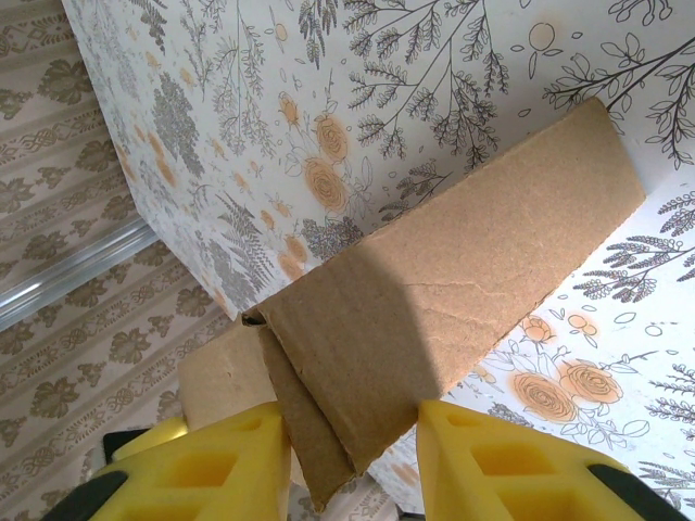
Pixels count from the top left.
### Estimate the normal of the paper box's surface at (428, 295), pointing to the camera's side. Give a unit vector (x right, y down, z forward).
x=0.40, y=-0.19, z=-0.90

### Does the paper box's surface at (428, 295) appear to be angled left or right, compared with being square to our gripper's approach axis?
Right.

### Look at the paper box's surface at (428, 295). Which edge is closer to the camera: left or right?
The left edge.

